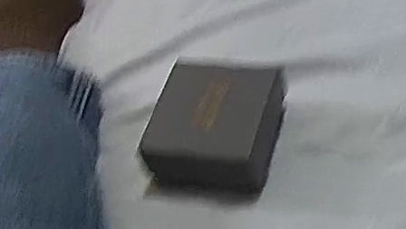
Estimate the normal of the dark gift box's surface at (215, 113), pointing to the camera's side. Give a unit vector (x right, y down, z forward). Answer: [-0.24, -0.67, -0.70]
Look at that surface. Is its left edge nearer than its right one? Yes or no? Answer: No
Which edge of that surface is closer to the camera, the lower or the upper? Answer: The lower edge
